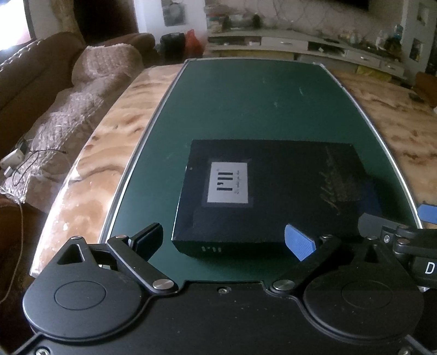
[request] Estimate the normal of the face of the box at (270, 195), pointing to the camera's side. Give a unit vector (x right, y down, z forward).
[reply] (-0.07, -0.62, -0.78)
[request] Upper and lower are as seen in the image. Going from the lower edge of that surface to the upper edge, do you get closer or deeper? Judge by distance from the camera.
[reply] deeper
